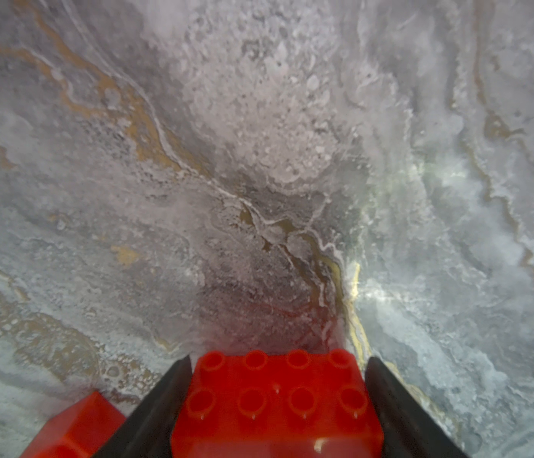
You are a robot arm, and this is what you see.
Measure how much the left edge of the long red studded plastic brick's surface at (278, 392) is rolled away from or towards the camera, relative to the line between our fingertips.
1 degree away
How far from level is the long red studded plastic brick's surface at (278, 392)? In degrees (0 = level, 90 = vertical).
80 degrees
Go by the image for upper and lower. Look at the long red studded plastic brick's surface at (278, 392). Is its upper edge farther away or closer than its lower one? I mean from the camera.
farther away
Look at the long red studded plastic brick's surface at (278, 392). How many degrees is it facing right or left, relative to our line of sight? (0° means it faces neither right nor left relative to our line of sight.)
2 degrees left
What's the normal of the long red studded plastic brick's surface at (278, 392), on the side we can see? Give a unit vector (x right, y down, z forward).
x=-0.05, y=-0.88, z=-0.48
